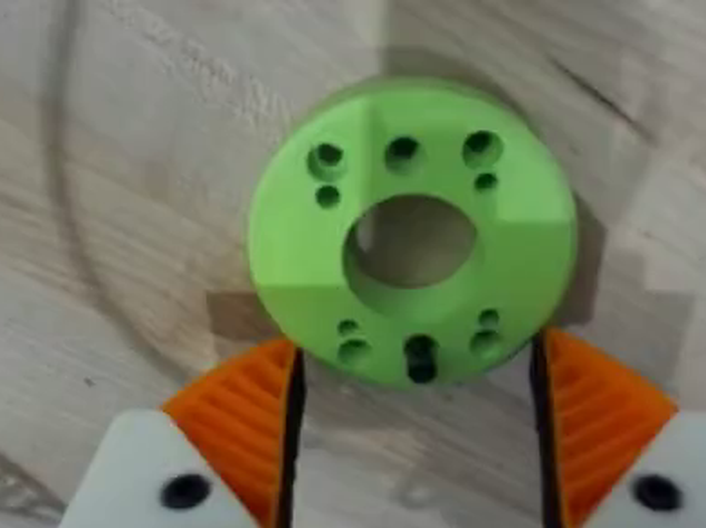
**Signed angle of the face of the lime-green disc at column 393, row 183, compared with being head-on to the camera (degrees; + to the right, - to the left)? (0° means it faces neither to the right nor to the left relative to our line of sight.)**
-1

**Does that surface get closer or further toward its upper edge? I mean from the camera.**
closer

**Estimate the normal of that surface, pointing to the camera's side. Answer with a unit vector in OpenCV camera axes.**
x=-0.07, y=0.44, z=-0.89

